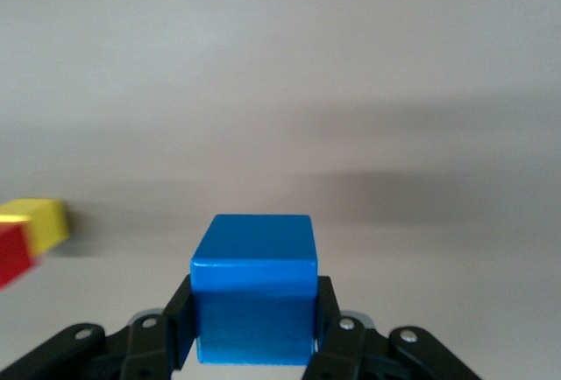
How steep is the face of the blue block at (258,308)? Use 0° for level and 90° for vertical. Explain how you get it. Normal (right, down, forward): (-0.03, 0.21, -0.98)
Up: (-0.10, 0.35, -0.93)
Result: 9°
